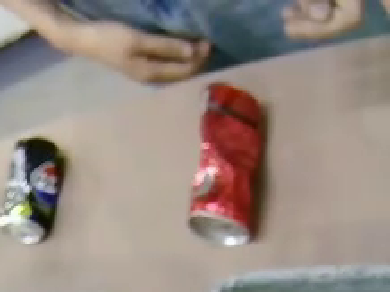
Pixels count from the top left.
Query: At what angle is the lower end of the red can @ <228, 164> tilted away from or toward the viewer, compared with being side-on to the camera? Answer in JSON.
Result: {"direction": "toward", "degrees": 27}
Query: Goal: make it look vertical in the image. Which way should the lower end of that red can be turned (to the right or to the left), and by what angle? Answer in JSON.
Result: {"turn": "right", "degrees": 5}
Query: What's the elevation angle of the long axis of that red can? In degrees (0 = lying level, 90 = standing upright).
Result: 3 degrees
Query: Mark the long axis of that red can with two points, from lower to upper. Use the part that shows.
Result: <219, 243> and <233, 86>
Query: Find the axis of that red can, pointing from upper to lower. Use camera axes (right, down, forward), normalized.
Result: x=-0.14, y=0.88, z=-0.46
